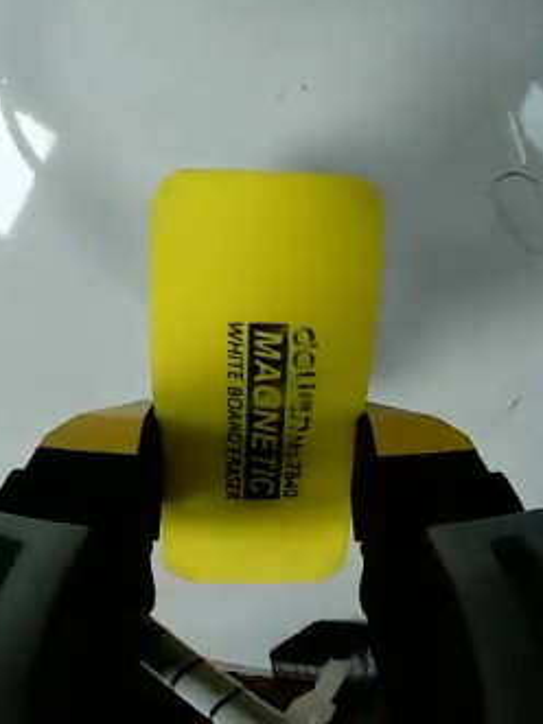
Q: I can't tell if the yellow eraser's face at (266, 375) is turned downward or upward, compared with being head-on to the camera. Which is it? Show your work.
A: Normal (right, down, forward): (0.07, 0.30, -0.95)
Result: down
